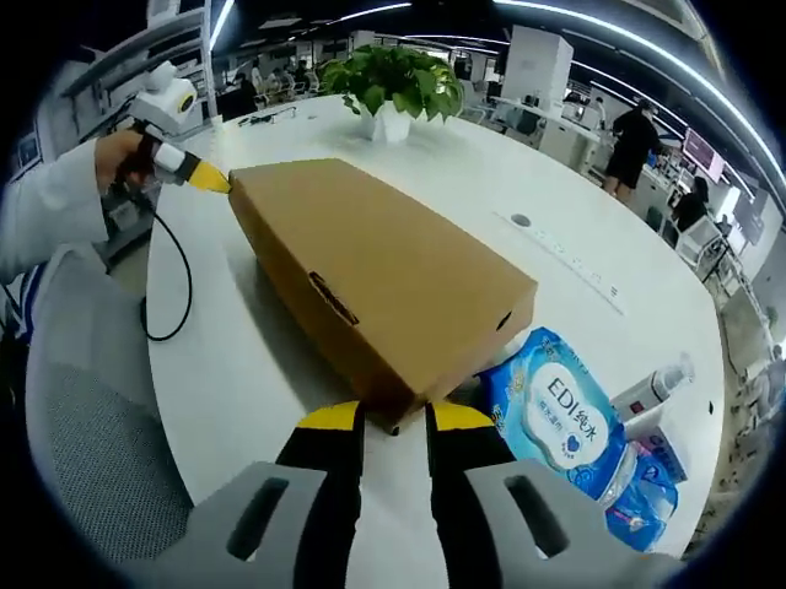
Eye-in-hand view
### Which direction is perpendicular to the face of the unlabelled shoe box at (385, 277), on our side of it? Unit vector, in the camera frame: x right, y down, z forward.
[0.18, -0.71, -0.68]

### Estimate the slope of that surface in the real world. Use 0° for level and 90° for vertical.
11 degrees

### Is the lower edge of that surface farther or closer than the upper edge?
Closer

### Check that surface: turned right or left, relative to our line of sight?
Right

